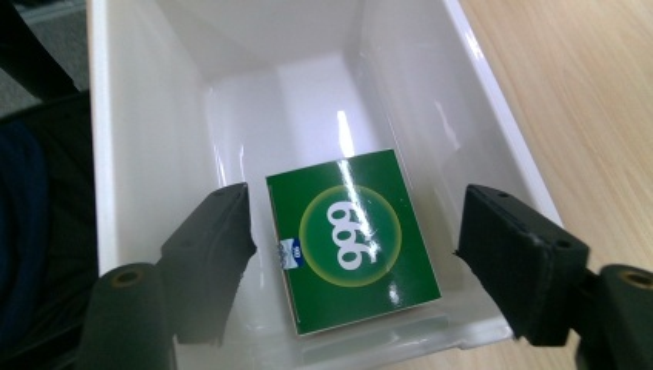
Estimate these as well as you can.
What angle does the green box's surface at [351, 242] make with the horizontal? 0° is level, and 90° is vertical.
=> 1 degree
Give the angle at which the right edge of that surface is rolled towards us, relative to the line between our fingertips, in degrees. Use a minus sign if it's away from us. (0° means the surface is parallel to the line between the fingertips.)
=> 2
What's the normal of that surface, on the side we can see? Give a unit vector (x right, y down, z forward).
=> x=-0.02, y=-0.30, z=-0.95
